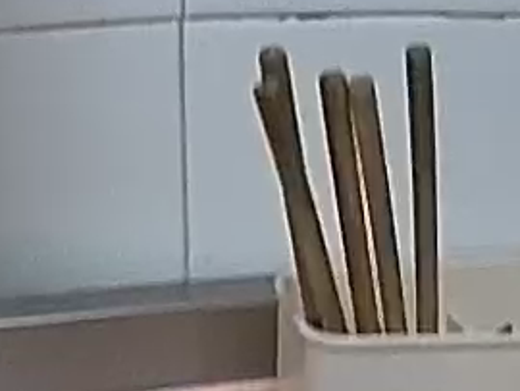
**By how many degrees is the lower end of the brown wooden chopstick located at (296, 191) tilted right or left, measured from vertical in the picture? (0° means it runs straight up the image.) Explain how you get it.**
Ends: lower (328, 335); upper (263, 47)
Result: right by 13°

